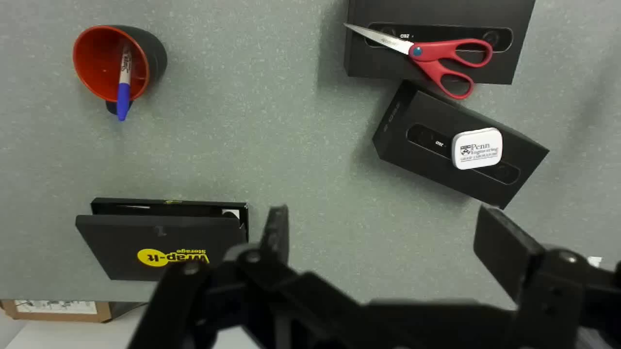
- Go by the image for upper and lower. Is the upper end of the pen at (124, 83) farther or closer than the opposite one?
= farther
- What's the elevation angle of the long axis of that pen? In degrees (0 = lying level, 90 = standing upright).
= 48 degrees
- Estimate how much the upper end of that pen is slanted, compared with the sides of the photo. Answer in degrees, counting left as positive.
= -5
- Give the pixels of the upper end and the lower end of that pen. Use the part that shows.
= (128, 44) and (121, 121)
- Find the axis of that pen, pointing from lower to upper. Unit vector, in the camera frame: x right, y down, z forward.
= [-0.13, -0.91, 0.40]
